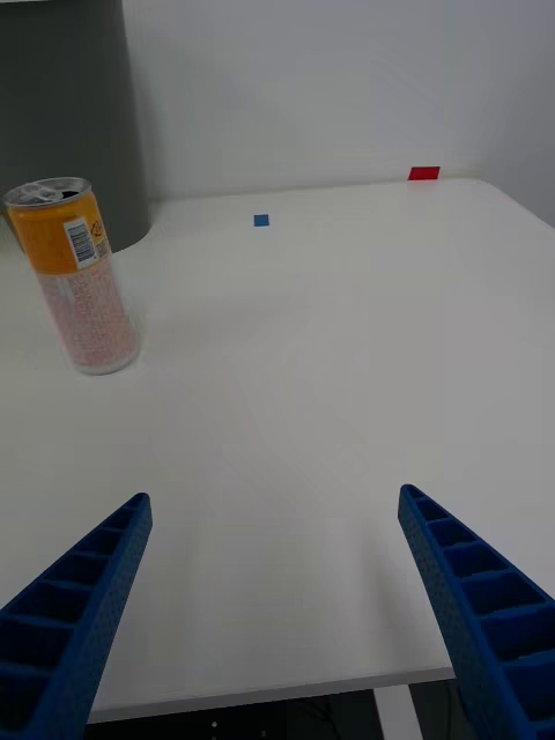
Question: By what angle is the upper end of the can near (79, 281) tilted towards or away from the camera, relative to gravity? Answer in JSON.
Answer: {"direction": "towards", "degrees": 1}

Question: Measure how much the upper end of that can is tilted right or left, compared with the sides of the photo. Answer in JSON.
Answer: {"direction": "left", "degrees": 21}

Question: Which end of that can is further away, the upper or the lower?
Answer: lower

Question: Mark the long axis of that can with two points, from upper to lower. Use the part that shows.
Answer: (41, 180) and (114, 371)

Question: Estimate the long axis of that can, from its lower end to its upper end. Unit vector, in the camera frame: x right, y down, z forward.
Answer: x=-0.06, y=-0.75, z=-0.66

